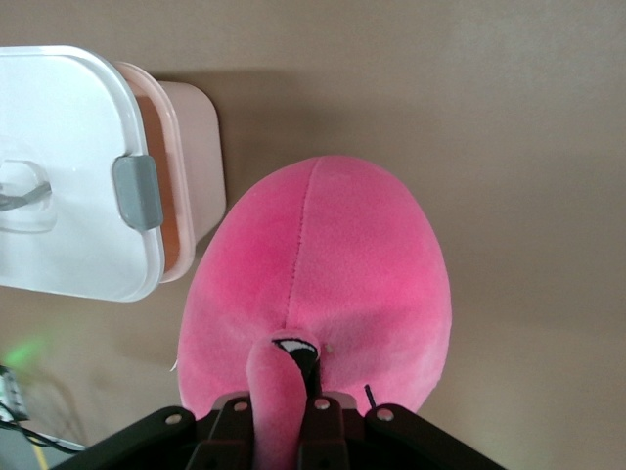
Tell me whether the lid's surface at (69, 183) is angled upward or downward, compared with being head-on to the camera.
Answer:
downward
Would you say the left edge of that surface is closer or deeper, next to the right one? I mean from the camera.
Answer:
deeper
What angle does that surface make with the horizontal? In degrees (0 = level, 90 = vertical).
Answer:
1°
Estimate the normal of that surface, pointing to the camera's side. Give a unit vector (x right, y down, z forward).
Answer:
[-0.26, 0.36, -0.90]
